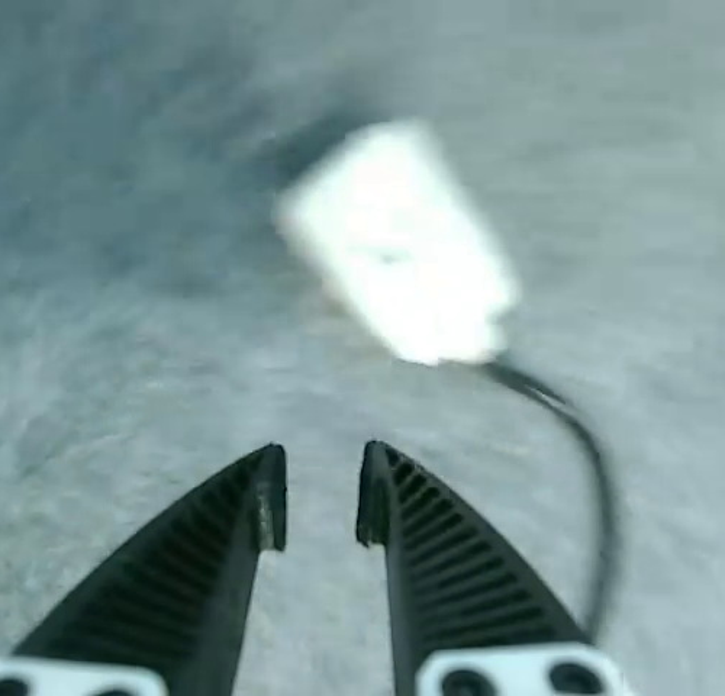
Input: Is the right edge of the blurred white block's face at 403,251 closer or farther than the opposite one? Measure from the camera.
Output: farther
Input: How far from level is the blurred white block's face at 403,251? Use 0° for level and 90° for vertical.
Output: 1 deg
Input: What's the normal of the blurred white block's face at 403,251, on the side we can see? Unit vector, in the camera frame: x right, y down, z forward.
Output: x=0.19, y=0.18, z=-0.97
